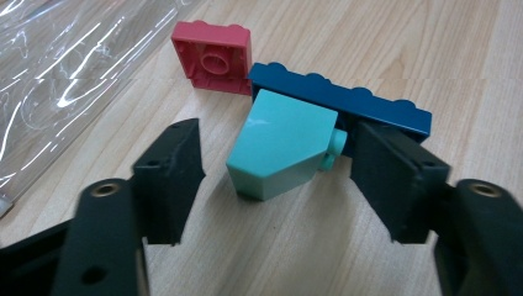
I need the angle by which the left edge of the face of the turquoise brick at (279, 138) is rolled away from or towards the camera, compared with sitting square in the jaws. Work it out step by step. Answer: Normal (right, down, forward): [-0.01, -0.40, -0.91]
Line between the fingertips: [1.00, 0.00, 0.00]
Result: 0 degrees
